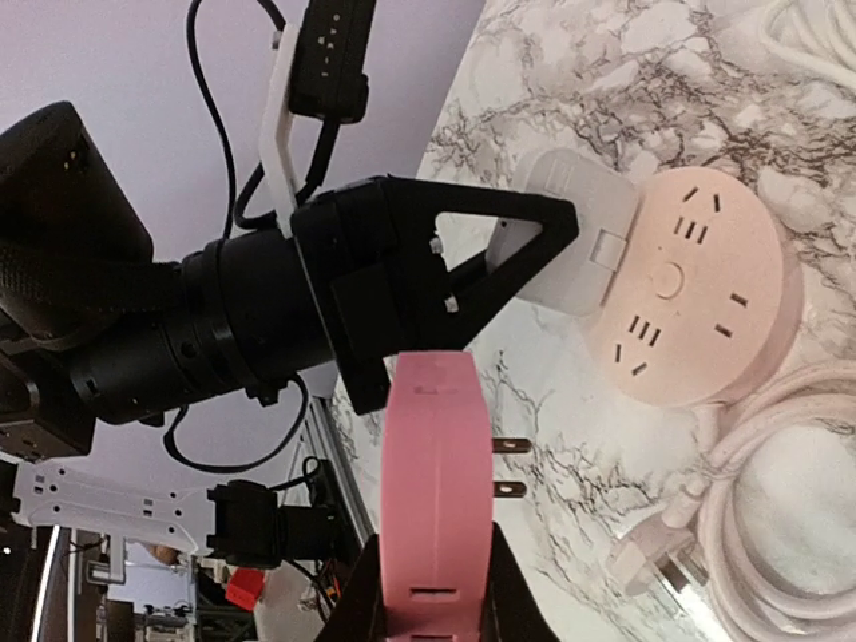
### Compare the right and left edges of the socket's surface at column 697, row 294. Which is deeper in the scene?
left

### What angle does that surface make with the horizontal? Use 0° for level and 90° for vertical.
3 degrees

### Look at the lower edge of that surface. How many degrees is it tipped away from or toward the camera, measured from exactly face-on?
toward by 12 degrees

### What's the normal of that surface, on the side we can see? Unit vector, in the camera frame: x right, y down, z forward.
[-0.86, -0.15, -0.49]

